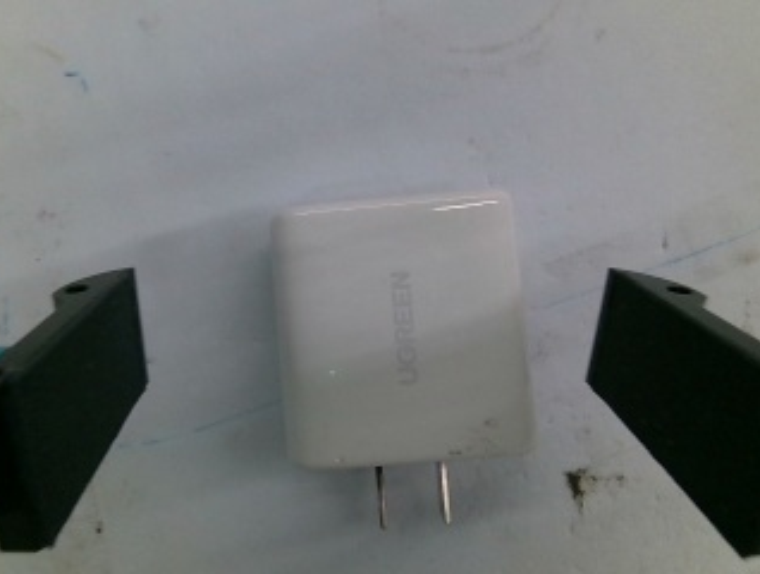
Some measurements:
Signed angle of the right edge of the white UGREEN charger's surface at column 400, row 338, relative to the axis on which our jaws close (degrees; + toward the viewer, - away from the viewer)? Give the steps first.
Normal (right, down, forward): [0.05, -0.06, -1.00]
Line between the fingertips: [0.99, 0.00, 0.11]
Result: 4
